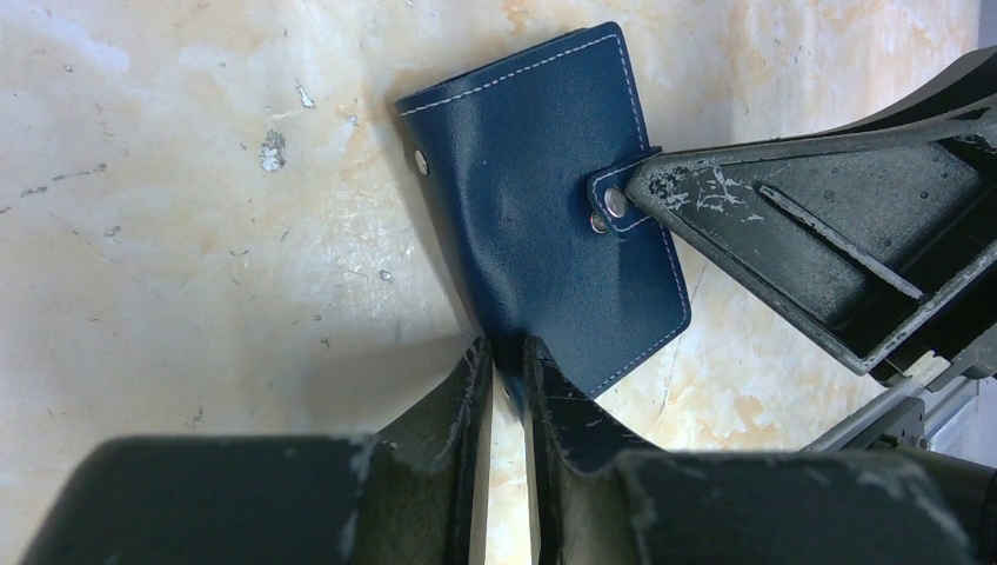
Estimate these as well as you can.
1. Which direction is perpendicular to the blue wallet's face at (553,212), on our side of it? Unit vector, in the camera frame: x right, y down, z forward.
x=0.47, y=0.14, z=-0.87
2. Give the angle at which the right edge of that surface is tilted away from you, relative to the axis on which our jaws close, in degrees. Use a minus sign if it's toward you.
29
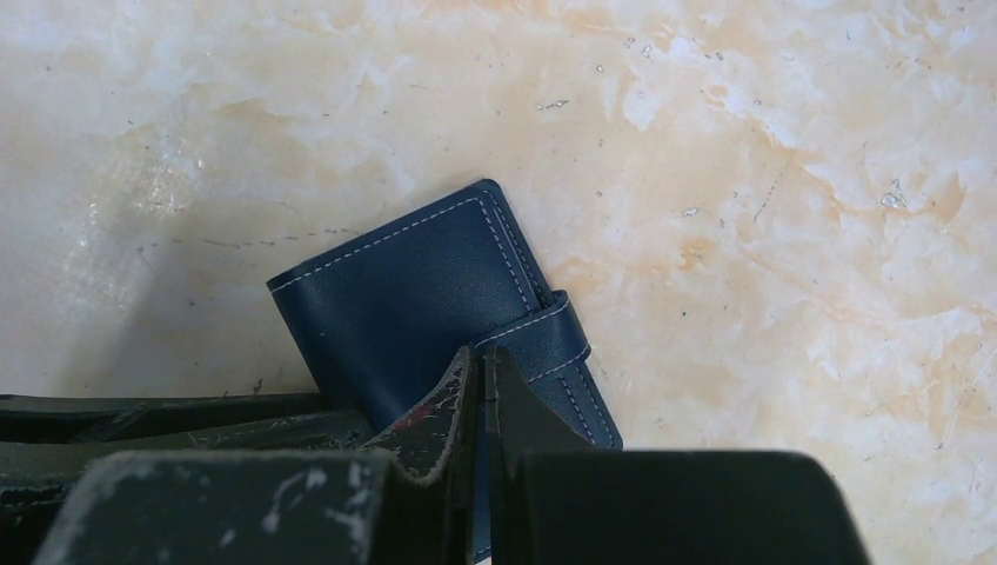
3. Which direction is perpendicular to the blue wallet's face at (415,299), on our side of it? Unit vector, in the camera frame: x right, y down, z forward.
x=0.16, y=0.01, z=-0.99
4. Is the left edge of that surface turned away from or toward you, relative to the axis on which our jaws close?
toward
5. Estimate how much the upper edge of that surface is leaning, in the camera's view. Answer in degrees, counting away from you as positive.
-2
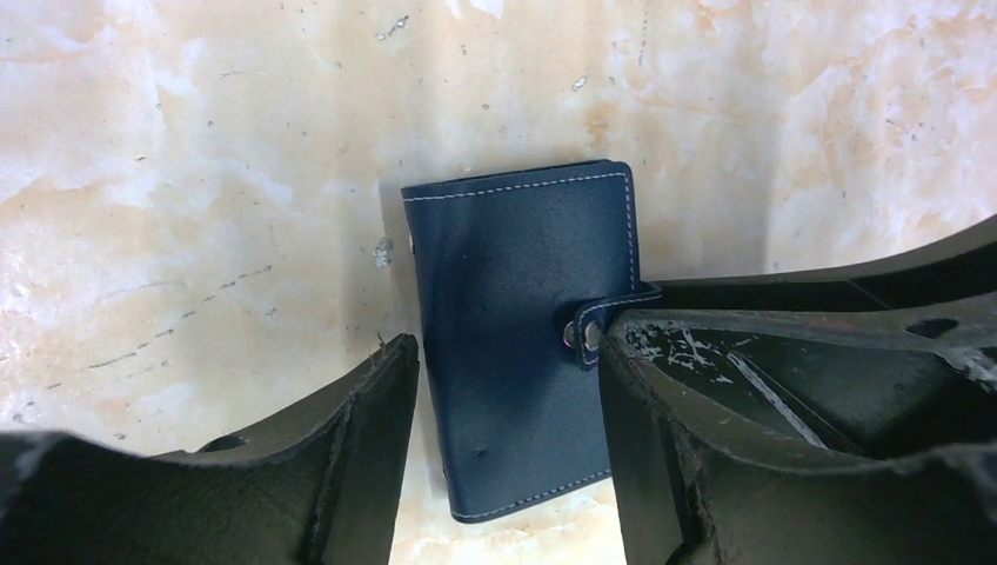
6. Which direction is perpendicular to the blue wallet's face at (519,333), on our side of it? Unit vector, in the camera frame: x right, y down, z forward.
x=0.34, y=0.14, z=-0.93
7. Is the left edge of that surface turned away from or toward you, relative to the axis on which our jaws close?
toward
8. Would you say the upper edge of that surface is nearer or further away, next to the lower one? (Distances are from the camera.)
nearer
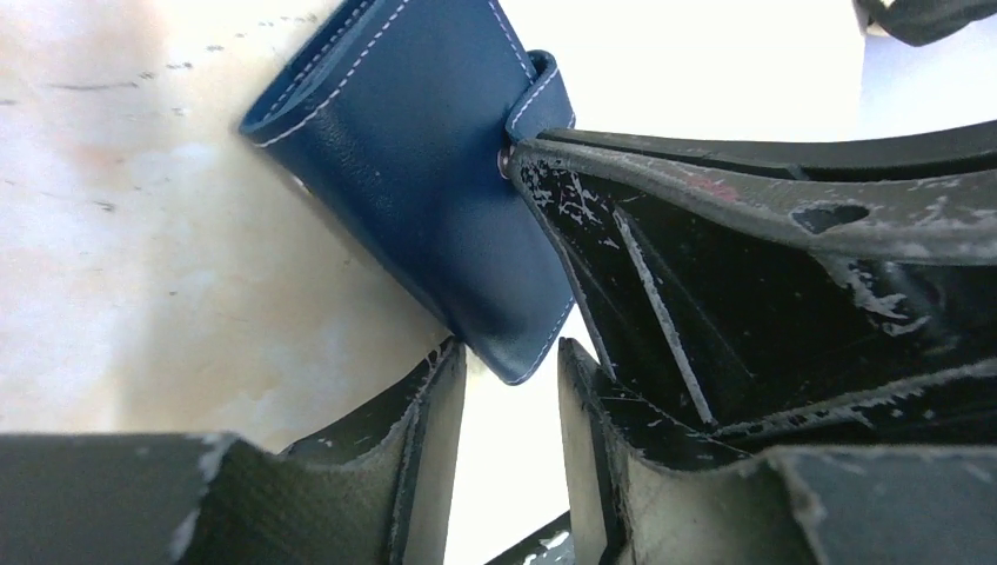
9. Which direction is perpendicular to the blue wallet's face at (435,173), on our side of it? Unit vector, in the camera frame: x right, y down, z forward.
x=0.74, y=0.17, z=-0.65
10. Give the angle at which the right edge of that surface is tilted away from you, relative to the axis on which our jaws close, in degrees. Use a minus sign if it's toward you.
49
